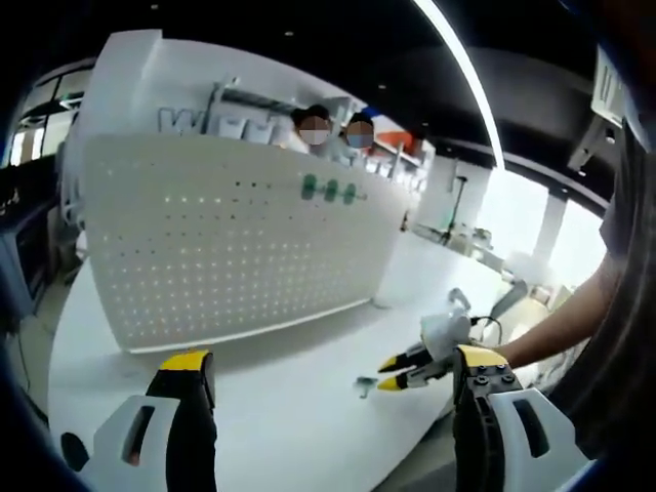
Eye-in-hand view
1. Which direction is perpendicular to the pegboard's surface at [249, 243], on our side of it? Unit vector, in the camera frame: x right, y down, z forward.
x=0.61, y=0.39, z=-0.69
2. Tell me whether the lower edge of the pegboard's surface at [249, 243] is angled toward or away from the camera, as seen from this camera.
Away.
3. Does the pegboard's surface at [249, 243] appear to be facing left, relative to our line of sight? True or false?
False.
